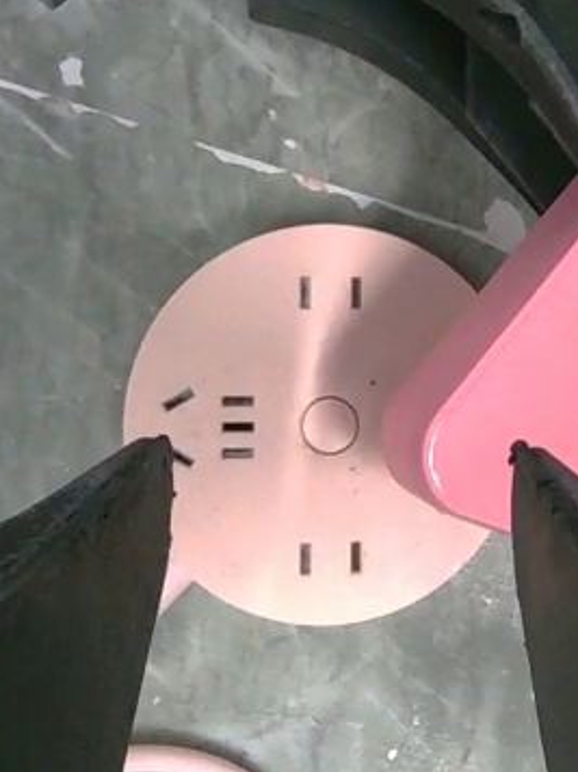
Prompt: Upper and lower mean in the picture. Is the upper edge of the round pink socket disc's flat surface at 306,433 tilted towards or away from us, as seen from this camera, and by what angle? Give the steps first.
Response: Normal (right, down, forward): (0.08, 0.05, -1.00)
Result: Towards us by 6 deg

